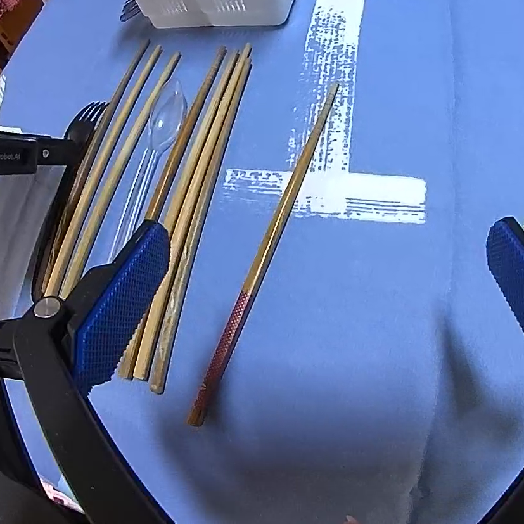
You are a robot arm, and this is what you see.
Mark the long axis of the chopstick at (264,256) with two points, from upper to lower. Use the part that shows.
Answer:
(337,83) and (192,425)
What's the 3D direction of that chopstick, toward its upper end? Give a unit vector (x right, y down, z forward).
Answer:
(0.39, -0.91, 0.13)
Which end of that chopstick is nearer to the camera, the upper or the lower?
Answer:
lower
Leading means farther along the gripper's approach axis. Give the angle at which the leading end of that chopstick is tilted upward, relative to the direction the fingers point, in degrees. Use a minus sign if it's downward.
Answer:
43
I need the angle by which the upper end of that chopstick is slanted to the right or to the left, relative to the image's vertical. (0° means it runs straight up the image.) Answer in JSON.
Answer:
{"direction": "right", "degrees": 23}
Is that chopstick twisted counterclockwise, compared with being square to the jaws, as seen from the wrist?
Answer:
no
